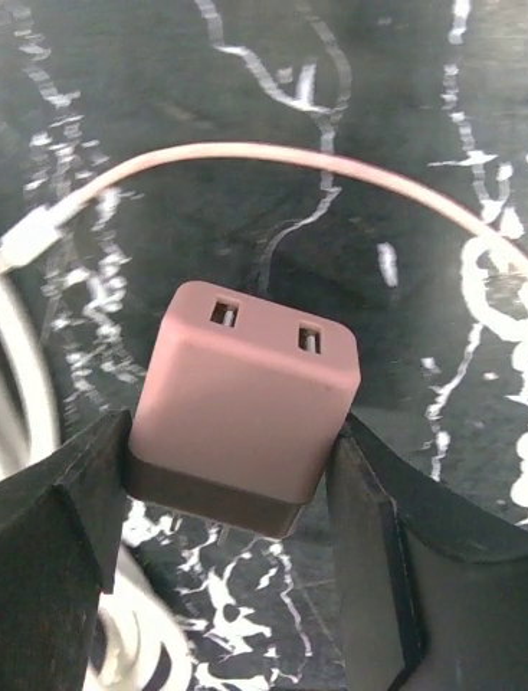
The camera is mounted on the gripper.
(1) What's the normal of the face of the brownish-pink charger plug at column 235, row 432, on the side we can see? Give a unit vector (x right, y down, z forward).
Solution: [-0.03, 0.42, -0.91]
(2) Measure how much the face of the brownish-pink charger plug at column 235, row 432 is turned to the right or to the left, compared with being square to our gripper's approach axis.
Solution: To the left by 3°
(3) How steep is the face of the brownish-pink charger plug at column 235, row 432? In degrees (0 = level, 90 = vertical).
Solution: 9°
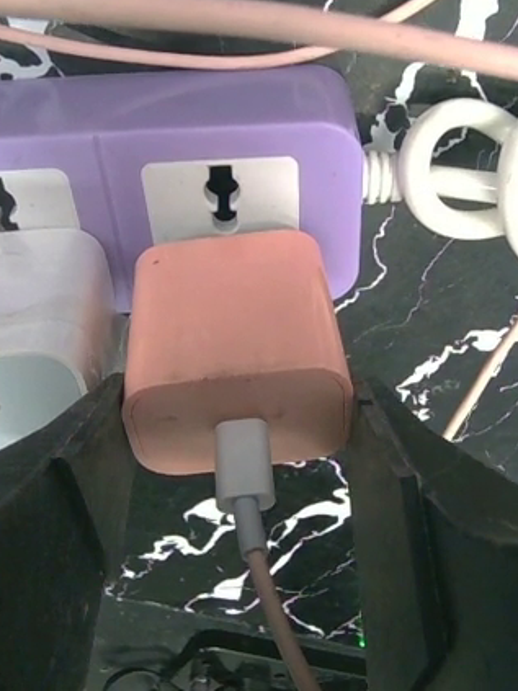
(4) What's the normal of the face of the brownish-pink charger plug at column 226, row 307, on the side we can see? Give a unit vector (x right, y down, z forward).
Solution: [-0.07, -0.67, -0.74]
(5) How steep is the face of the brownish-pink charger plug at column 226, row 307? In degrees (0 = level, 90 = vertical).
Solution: 85°
